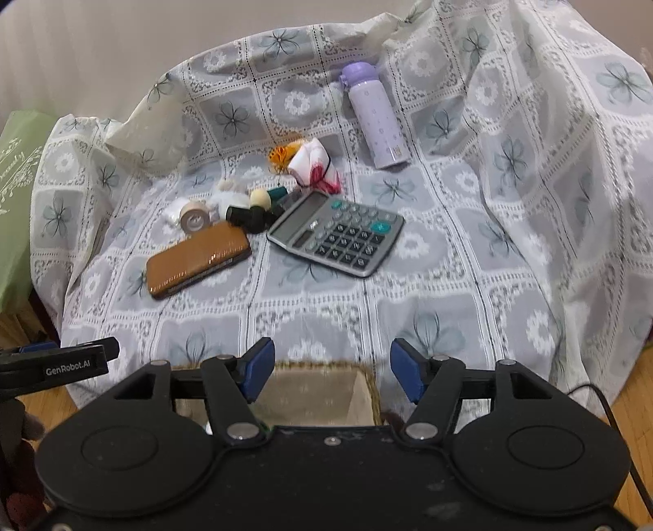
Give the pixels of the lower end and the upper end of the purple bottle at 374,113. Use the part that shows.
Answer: 393,165 and 354,62
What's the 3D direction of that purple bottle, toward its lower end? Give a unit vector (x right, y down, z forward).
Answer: x=0.34, y=0.91, z=0.23
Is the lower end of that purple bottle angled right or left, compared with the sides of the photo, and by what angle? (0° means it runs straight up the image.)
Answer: 21 degrees right.
